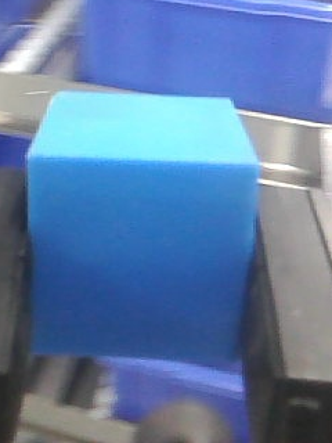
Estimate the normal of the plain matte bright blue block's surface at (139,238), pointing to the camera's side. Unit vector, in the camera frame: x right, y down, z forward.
[0.02, 0.60, -0.80]
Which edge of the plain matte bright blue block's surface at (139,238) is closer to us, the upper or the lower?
The upper edge
